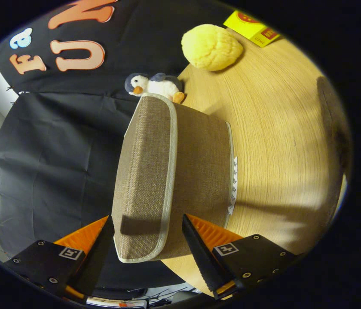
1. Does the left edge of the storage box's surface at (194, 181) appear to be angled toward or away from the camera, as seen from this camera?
toward
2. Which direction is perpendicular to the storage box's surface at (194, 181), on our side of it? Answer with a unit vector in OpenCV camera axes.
x=0.57, y=-0.22, z=-0.79
